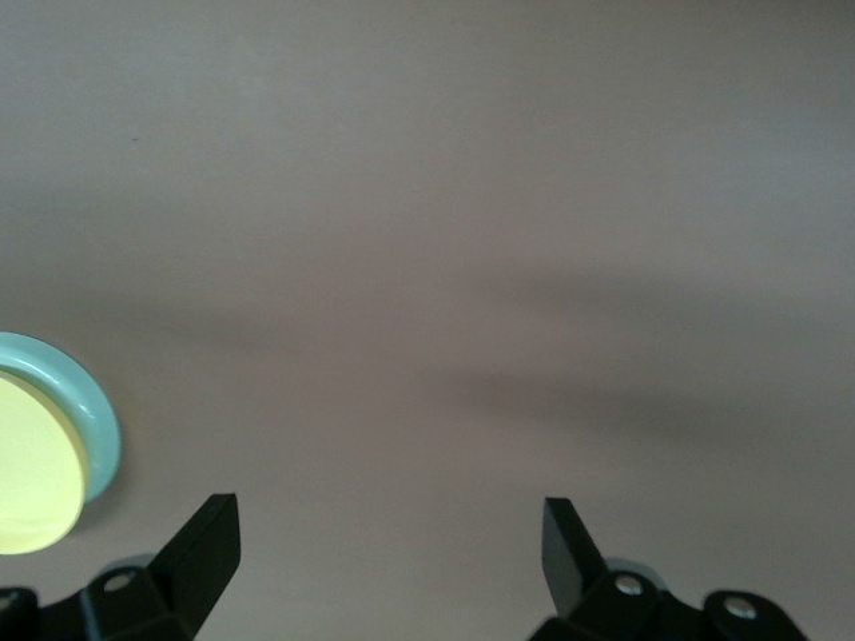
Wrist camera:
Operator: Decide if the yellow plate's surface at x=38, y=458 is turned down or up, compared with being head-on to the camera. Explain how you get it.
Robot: Normal (right, down, forward): [-0.10, 0.29, -0.95]
Result: down
